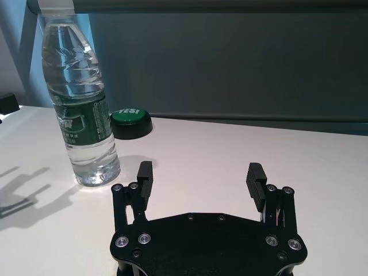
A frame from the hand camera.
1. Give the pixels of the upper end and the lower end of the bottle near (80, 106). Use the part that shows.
(59, 15) and (99, 185)
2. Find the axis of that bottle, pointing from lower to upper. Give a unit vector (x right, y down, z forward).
x=-0.02, y=-0.90, z=-0.44
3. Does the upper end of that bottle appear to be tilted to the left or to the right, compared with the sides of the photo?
To the left
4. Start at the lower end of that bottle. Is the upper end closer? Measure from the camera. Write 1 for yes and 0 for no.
1
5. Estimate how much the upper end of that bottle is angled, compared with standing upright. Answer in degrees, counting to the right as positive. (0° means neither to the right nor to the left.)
1
